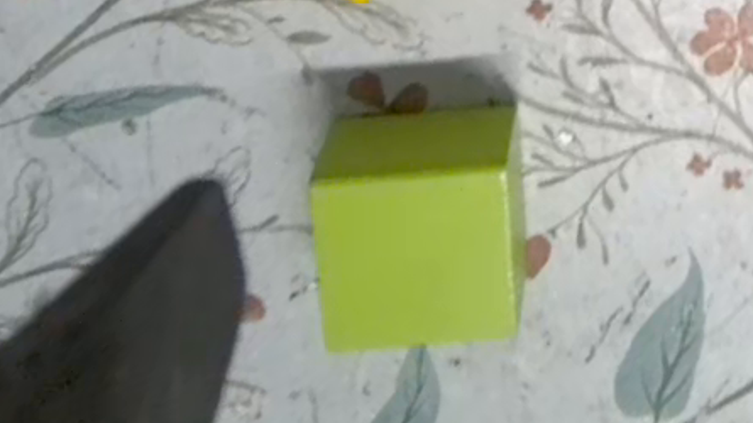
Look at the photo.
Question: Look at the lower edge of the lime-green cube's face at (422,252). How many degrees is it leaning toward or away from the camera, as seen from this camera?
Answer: away by 39°

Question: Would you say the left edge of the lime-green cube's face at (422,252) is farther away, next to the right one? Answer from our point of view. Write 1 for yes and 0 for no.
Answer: 1

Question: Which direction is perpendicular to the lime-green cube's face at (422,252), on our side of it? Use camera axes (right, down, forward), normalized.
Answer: x=-0.19, y=0.60, z=-0.78

